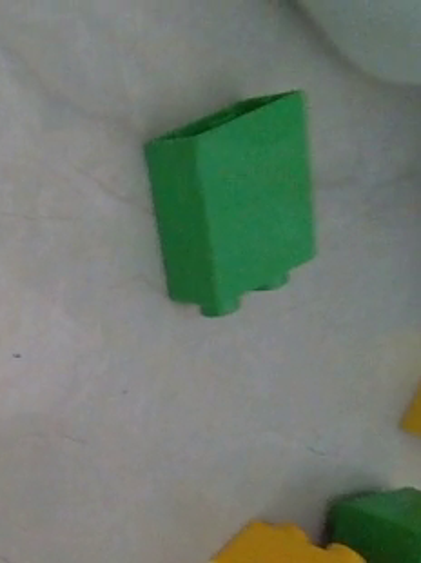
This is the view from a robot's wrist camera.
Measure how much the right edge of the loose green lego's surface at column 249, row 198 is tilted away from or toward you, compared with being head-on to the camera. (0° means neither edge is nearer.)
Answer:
48 deg away from me
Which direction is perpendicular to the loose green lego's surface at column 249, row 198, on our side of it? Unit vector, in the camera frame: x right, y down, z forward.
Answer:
[0.71, 0.11, -0.69]
